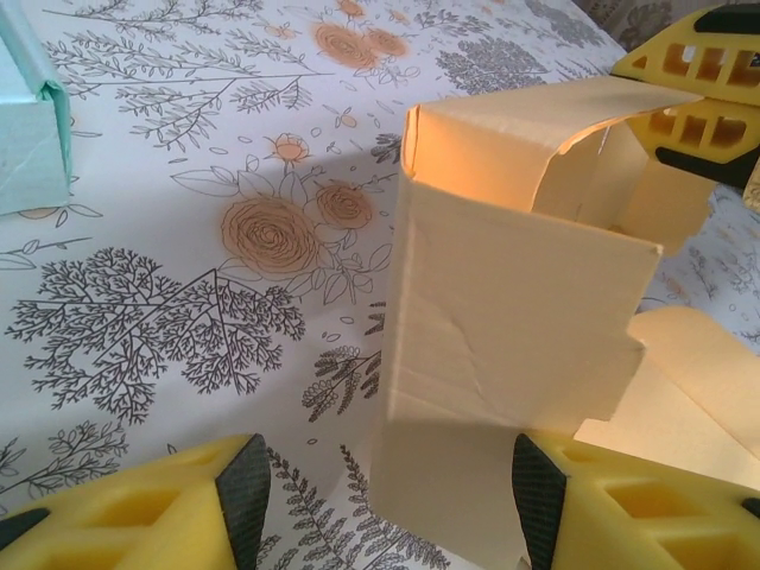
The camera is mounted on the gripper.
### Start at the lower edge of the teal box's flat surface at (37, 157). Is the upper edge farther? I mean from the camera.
nope

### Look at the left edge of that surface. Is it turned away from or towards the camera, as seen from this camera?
towards the camera

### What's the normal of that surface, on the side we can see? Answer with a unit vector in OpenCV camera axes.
x=0.59, y=0.76, z=-0.27

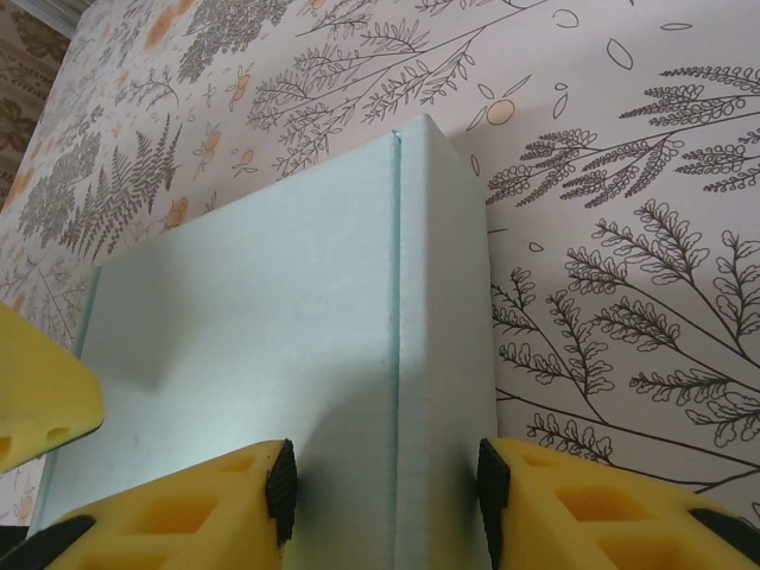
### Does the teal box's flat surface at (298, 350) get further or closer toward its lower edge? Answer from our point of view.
closer

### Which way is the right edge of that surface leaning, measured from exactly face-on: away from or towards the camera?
towards the camera

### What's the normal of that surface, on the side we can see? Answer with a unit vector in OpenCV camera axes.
x=-0.56, y=-0.28, z=-0.78

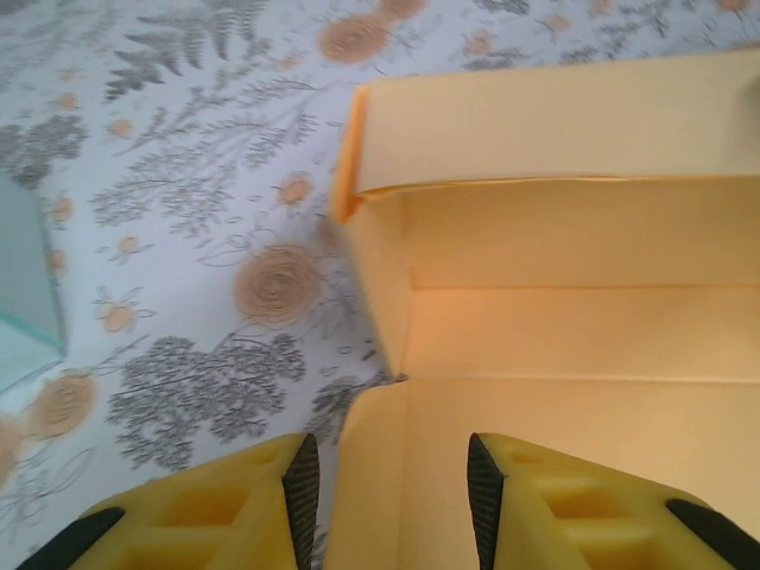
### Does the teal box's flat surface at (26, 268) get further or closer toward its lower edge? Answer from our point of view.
closer

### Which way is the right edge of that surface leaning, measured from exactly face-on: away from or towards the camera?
away from the camera

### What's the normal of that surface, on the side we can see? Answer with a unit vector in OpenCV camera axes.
x=0.88, y=-0.46, z=0.14

